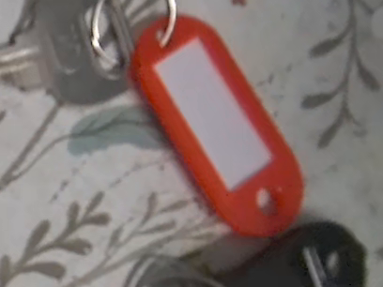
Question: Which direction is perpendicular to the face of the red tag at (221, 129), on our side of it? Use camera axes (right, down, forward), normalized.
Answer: x=0.61, y=-0.22, z=-0.76

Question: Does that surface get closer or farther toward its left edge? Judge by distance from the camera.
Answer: closer

